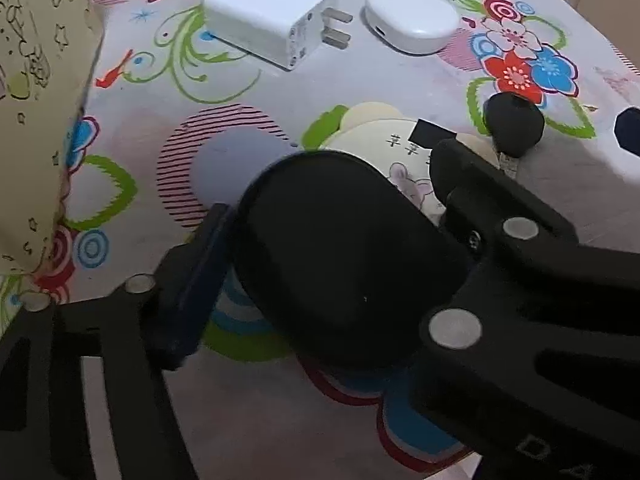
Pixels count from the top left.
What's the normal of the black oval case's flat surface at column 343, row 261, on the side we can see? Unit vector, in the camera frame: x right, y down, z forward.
[-0.29, -0.26, -0.92]
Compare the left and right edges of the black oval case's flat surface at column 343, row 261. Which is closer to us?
Right.
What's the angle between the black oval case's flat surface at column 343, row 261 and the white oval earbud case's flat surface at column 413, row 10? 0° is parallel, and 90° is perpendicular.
17 degrees.
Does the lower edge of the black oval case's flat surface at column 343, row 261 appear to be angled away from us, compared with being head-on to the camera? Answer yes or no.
No.
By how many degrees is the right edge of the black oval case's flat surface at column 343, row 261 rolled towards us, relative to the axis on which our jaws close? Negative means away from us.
16
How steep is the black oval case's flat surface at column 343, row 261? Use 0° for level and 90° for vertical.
19 degrees.
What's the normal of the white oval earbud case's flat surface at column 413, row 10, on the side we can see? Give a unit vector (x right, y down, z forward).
[0.01, -0.30, -0.95]
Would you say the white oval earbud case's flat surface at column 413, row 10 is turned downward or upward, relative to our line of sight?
Up.
